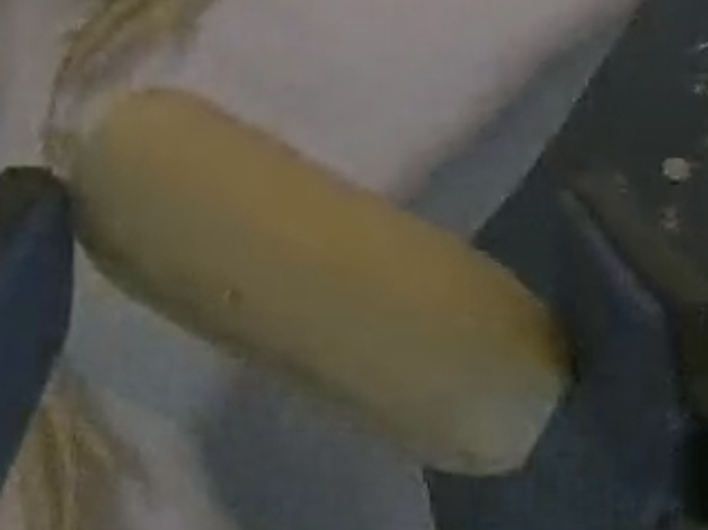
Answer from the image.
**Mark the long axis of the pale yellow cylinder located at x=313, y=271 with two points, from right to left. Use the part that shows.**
x=553, y=417 and x=76, y=118

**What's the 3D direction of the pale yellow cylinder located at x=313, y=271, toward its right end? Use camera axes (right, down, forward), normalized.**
x=0.84, y=0.52, z=-0.16

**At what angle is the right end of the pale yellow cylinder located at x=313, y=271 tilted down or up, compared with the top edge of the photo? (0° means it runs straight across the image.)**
down by 32 degrees

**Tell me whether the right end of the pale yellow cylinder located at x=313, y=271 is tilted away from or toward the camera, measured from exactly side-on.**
toward the camera

